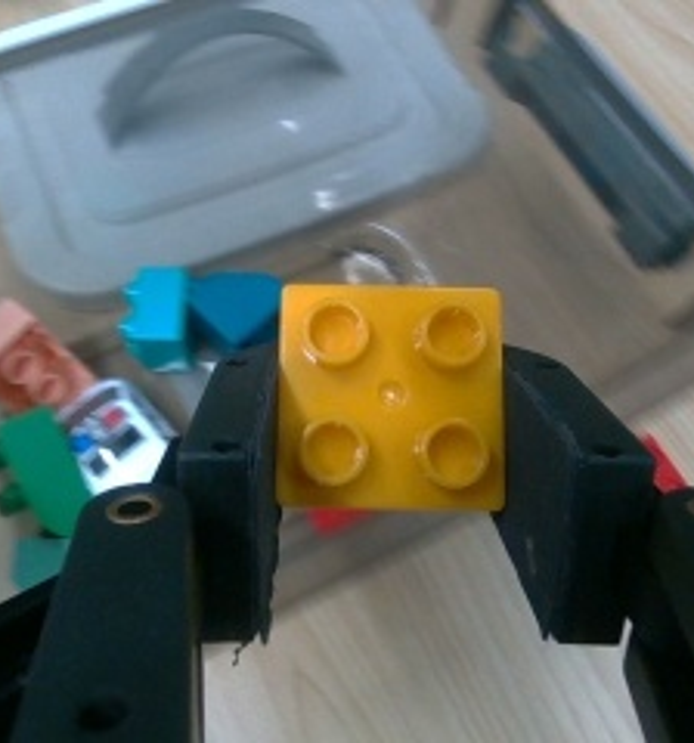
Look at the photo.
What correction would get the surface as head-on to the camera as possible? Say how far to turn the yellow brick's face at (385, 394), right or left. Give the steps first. Normal (right, down, forward): (0.03, -0.10, -0.99)
Result: turn it left by 5 degrees
